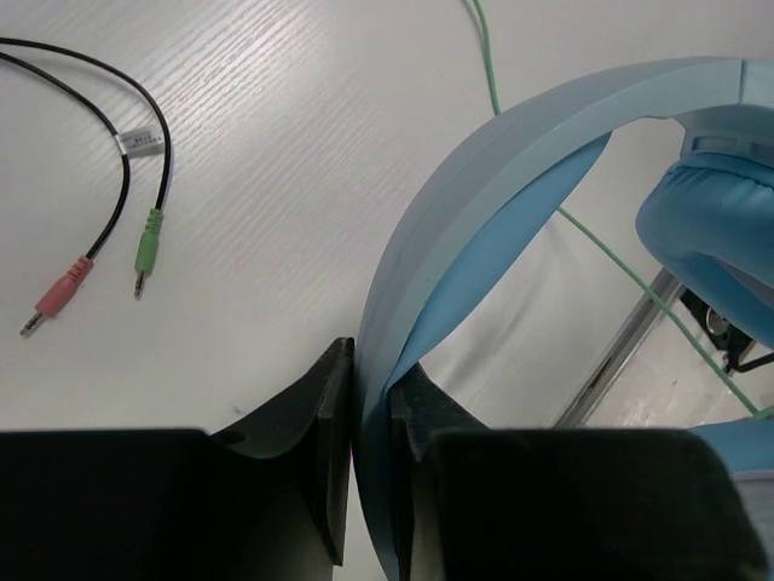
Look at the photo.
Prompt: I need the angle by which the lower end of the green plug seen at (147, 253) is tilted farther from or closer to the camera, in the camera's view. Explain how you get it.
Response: Ends: lower (137, 298); upper (157, 208)
Axis, upper to lower (right, down, forward): x=-0.23, y=0.97, z=0.01
Result: farther by 3 degrees

